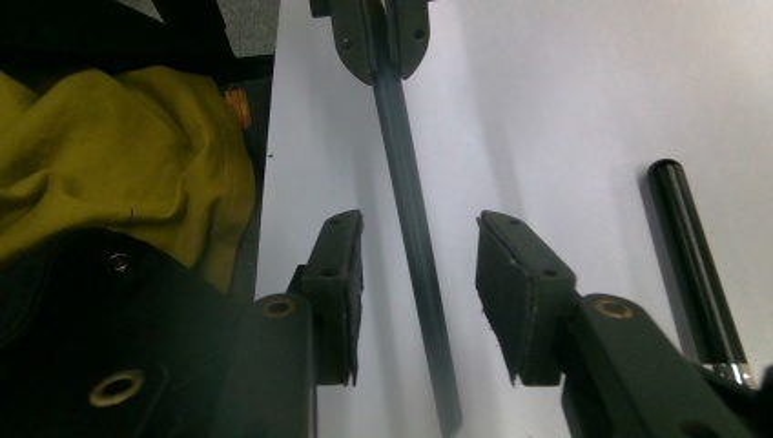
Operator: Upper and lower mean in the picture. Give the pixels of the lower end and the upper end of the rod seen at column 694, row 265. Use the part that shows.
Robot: column 731, row 385 and column 662, row 160
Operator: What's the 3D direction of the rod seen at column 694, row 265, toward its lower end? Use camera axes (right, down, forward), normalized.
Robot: [0.03, 0.94, -0.34]
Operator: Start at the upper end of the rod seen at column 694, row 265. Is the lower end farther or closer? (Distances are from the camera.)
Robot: Closer
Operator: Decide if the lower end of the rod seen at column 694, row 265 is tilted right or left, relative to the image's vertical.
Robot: Right
